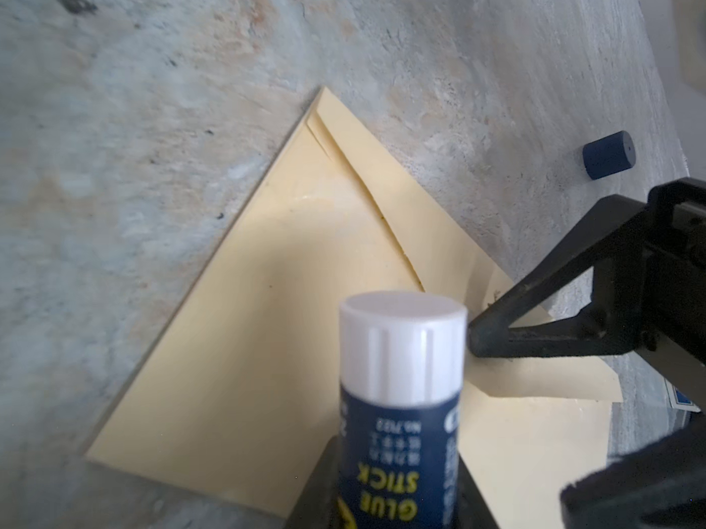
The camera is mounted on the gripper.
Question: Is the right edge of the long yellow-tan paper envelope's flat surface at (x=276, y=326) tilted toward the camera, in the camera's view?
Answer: no

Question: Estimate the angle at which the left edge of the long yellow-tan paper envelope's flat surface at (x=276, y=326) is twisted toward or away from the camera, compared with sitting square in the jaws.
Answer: toward the camera by 35 degrees

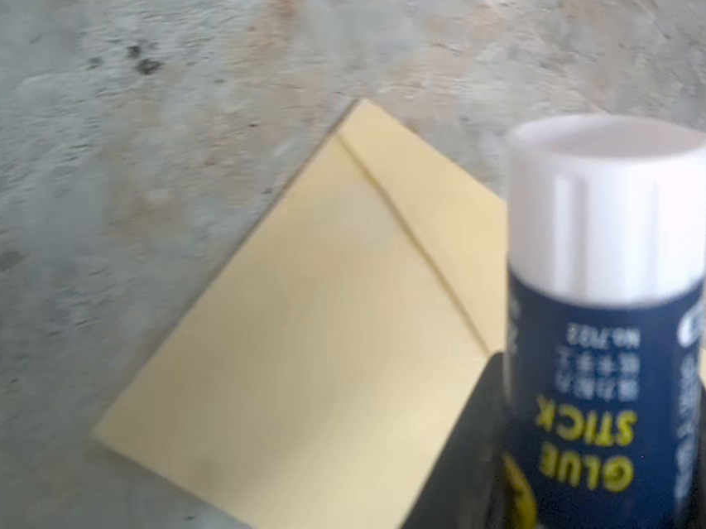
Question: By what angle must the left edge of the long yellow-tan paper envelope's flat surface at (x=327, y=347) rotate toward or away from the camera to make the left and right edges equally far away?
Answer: turn it away from the camera by 3 degrees

